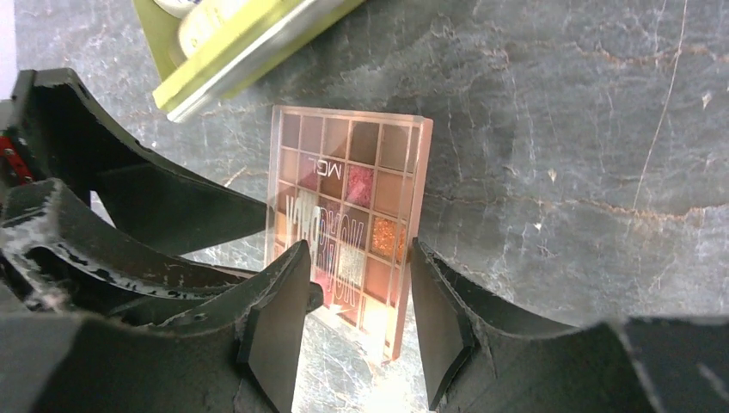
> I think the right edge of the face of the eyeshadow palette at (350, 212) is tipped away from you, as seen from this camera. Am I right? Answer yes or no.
no
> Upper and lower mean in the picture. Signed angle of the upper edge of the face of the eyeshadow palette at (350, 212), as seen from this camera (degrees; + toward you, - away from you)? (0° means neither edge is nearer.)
3
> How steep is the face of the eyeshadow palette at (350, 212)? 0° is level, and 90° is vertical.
10 degrees
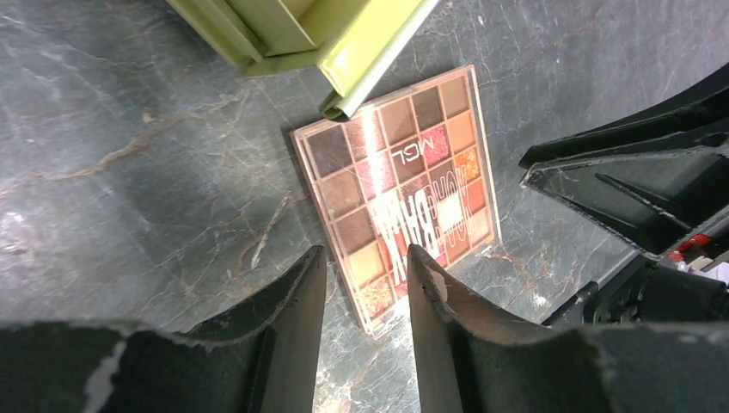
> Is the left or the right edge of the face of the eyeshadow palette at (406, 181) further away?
the right edge
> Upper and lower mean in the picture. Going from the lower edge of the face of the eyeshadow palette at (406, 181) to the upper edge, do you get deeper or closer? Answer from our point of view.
closer
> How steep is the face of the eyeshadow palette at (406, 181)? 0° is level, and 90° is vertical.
1 degree
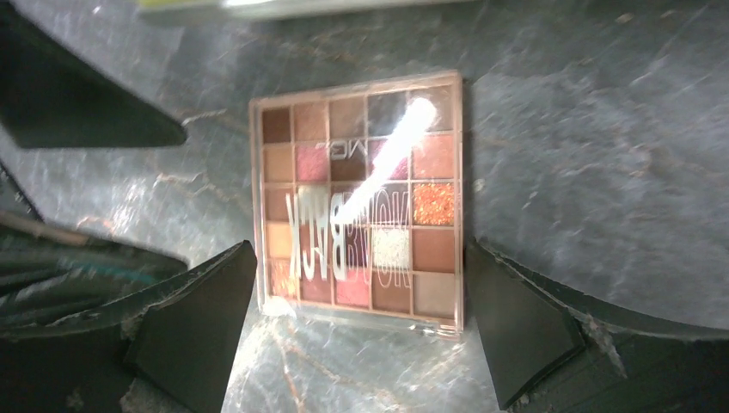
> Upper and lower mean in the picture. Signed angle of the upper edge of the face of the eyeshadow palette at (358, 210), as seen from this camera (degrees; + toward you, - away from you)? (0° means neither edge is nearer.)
4
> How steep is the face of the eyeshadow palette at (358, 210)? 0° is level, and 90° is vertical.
1 degree
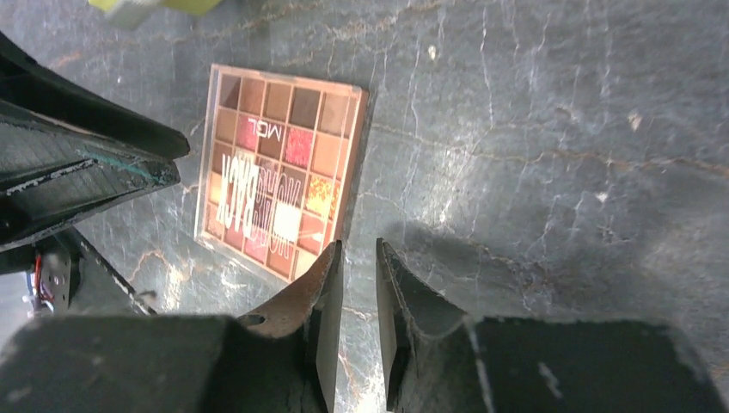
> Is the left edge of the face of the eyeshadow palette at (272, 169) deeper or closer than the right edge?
deeper
